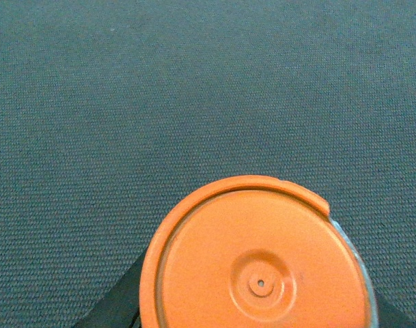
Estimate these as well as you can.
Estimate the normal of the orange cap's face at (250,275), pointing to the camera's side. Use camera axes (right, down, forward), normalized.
x=0.02, y=-0.36, z=-0.93
